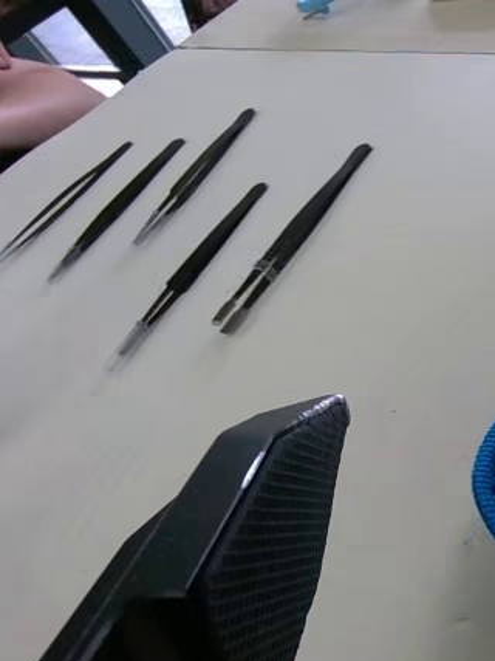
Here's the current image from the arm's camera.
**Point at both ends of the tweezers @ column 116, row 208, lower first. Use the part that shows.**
column 48, row 281 and column 181, row 138

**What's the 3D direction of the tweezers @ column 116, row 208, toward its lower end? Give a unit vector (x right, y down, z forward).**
(-0.51, 0.79, -0.34)

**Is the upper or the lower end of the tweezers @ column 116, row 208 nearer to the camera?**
Lower

